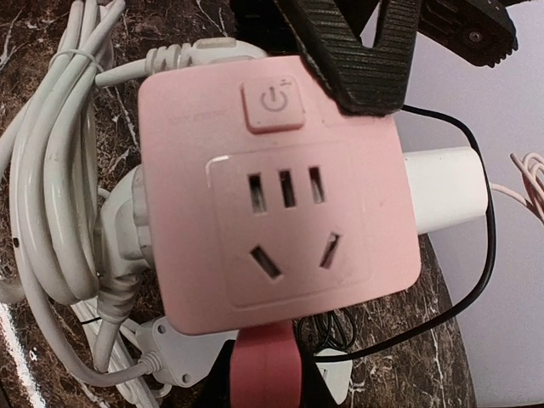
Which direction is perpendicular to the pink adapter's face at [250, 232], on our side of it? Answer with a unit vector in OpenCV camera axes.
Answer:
[0.11, -0.03, -0.99]
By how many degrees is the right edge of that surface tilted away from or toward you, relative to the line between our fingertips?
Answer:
5 degrees away.
